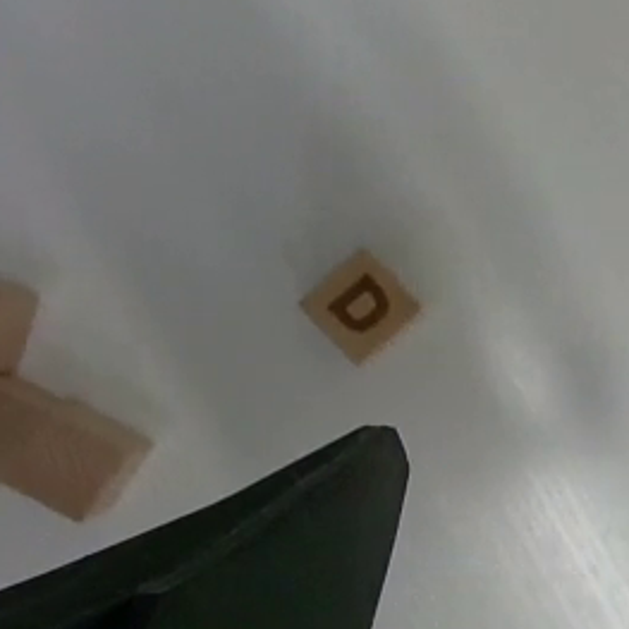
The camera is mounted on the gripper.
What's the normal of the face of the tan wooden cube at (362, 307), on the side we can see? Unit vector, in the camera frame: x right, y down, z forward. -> (-0.12, -0.07, -0.99)
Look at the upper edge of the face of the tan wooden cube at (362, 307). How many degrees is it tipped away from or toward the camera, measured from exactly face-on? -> Away from the camera by 5°
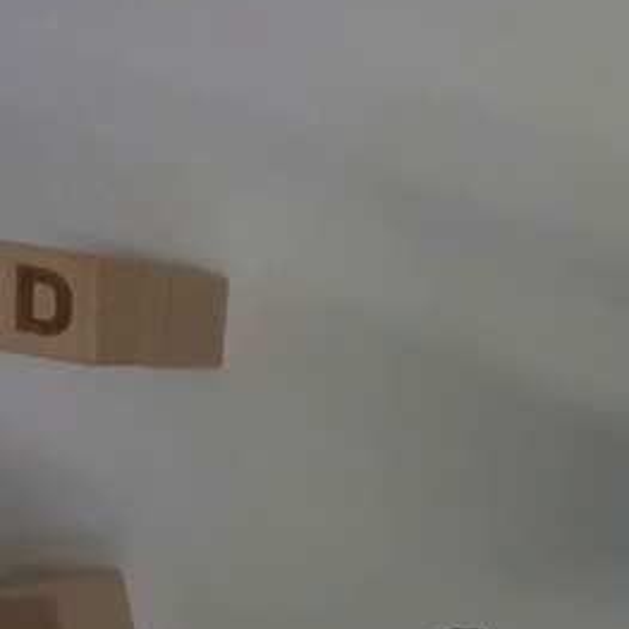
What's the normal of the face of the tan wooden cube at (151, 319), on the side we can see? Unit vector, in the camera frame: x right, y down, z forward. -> (0.88, 0.11, -0.46)
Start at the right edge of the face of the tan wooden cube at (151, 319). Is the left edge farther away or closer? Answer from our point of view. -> Closer
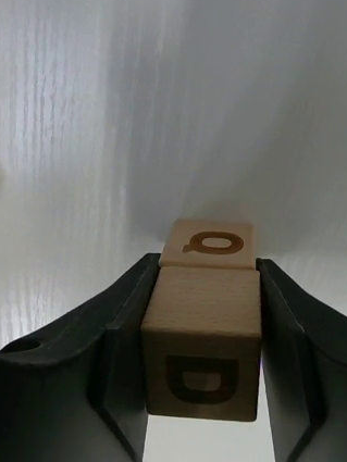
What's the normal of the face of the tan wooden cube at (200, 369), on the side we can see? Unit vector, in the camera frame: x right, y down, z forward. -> (-0.13, 0.42, -0.90)
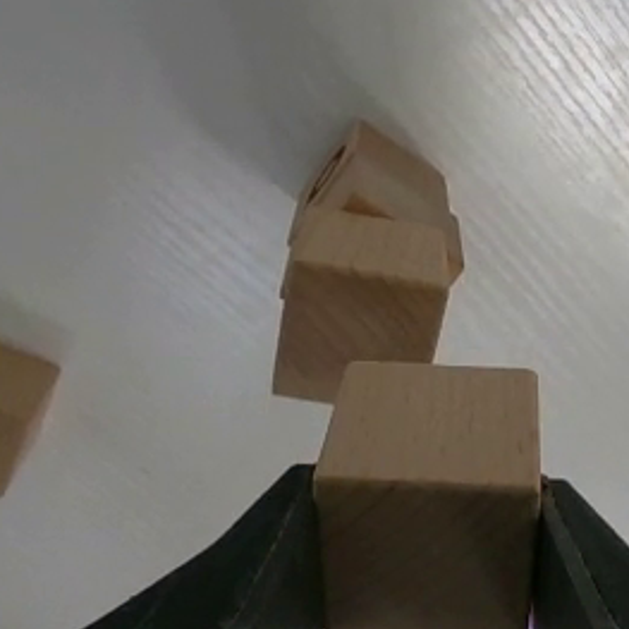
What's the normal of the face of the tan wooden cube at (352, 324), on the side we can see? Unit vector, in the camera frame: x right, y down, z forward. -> (-0.07, 0.40, -0.91)
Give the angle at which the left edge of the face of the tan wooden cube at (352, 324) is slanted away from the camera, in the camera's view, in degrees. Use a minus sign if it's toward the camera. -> 2
